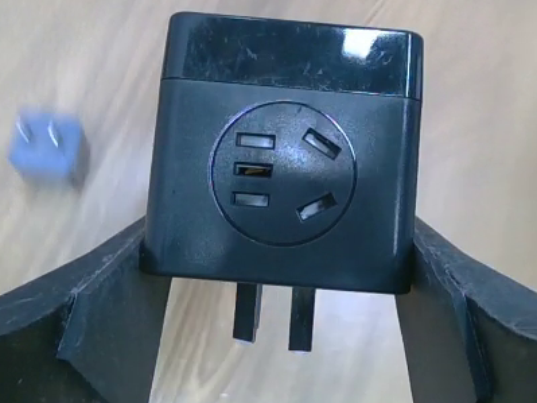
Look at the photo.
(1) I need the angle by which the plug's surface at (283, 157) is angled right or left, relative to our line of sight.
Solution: 2° left
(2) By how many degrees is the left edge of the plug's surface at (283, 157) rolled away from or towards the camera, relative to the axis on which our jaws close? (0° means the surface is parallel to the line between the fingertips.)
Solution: 1° towards
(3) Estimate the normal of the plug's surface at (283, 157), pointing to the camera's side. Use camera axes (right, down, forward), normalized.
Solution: x=-0.06, y=0.00, z=-1.00
